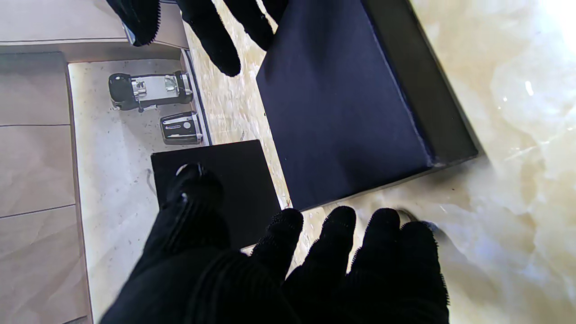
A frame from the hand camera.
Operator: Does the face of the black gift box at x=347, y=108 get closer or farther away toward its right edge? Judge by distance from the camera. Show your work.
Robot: Normal (right, down, forward): [-0.88, 0.16, -0.45]
Result: closer
